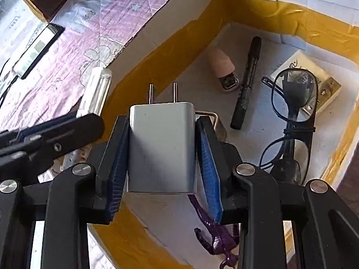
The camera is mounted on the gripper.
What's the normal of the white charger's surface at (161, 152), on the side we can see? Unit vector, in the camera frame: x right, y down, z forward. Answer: (-0.15, -0.14, -0.98)
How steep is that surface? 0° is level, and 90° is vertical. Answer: 18°.
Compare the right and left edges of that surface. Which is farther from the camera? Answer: The left edge.
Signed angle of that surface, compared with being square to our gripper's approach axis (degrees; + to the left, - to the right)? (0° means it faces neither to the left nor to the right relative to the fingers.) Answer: 16
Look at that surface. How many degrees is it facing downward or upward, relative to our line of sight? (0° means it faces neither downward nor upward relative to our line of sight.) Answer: Upward by 4°.
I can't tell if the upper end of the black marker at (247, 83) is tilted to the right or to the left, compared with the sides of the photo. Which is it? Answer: To the right.
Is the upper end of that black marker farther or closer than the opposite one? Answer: Farther.
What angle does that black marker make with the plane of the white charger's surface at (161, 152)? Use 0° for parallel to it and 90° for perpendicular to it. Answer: 9°.
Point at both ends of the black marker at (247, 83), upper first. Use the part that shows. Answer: (257, 36) and (235, 129)
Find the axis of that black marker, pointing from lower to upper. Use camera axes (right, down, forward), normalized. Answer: (0.35, -0.91, 0.23)
